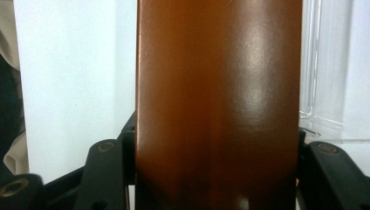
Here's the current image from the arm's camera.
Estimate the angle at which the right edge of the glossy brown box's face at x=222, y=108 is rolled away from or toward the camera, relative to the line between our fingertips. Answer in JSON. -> {"direction": "toward", "degrees": 3}
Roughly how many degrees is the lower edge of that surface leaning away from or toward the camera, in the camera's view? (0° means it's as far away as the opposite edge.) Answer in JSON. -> {"direction": "away", "degrees": 6}
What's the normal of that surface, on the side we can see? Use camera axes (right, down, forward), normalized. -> x=-0.04, y=0.09, z=-1.00
